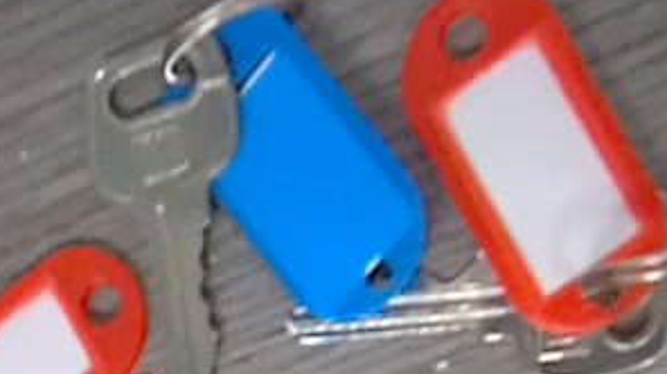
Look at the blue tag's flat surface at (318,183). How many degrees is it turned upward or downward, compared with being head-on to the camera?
7 deg up
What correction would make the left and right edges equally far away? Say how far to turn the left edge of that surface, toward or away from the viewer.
turn it 15 deg toward the viewer
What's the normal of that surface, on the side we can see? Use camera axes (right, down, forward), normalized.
x=-0.25, y=-0.12, z=-0.96
